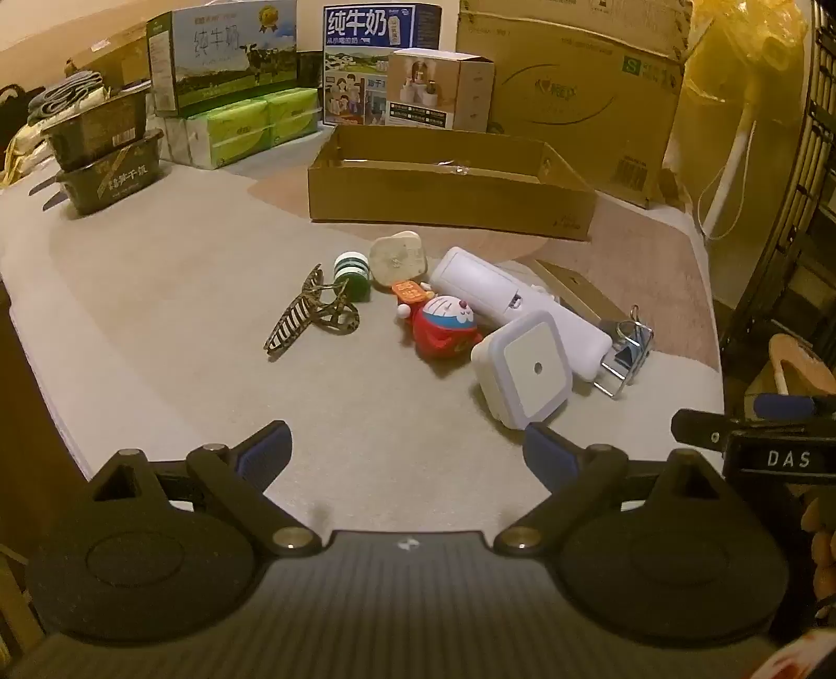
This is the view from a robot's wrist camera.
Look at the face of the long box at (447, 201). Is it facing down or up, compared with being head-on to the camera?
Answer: Down
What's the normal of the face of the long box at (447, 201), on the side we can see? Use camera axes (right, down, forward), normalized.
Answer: (0.03, 0.72, -0.69)
